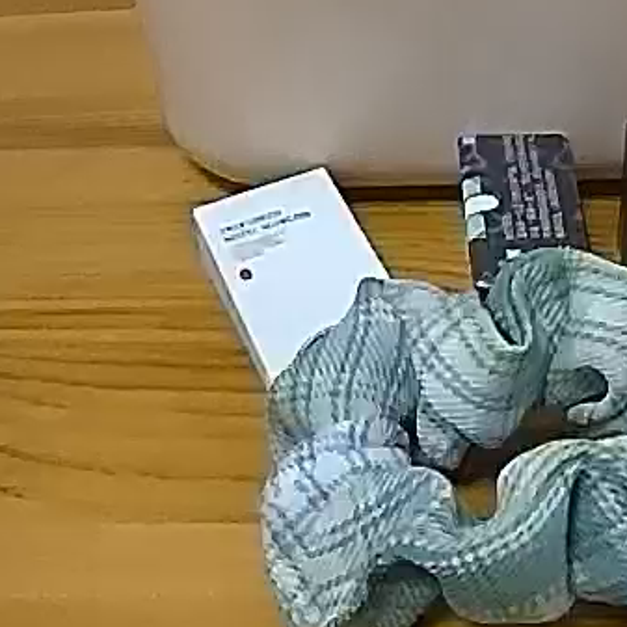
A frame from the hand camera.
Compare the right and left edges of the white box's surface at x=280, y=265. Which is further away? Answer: left
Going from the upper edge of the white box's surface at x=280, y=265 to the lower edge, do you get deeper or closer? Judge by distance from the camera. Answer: closer
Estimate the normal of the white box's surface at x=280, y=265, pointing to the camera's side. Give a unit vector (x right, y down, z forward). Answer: (-0.19, -0.65, -0.73)
